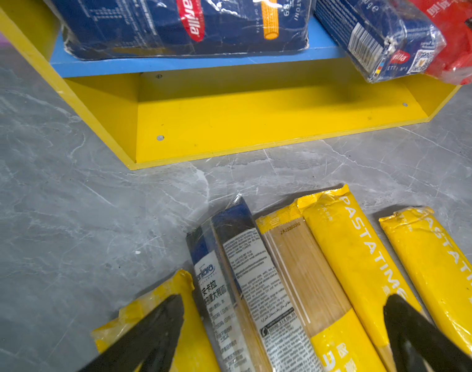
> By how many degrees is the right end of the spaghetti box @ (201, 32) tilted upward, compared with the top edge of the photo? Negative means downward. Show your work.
Ends: right (309, 30); left (58, 35)
Result: 1
